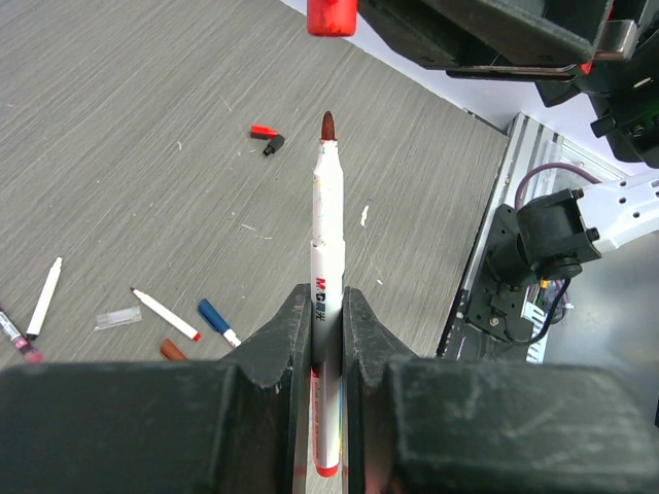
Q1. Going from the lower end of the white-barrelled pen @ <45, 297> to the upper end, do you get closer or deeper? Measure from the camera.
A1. deeper

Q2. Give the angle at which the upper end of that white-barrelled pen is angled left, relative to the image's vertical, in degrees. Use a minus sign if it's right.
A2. -20

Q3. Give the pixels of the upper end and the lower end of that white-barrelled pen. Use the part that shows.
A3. <60, 257> and <30, 340>

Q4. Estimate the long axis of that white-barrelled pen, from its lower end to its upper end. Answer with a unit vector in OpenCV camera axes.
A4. x=0.05, y=-0.90, z=0.43

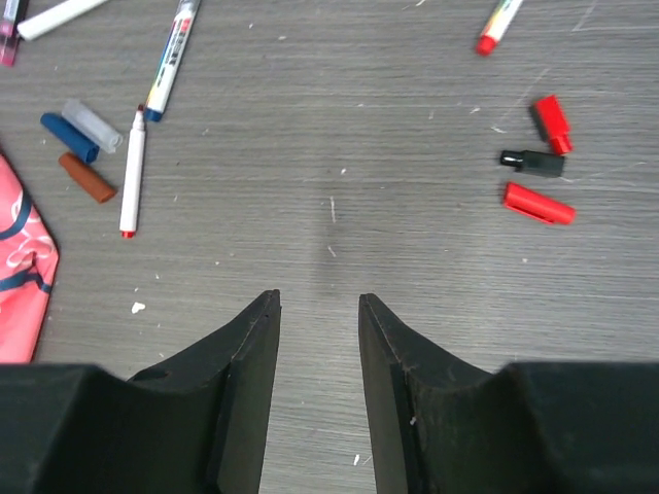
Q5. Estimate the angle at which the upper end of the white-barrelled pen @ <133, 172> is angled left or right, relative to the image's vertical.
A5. 6° right

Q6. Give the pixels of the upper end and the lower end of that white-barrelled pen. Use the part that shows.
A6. <140, 105> and <127, 237>

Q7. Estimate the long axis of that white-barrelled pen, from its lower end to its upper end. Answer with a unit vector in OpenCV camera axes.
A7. x=0.15, y=-0.98, z=-0.10

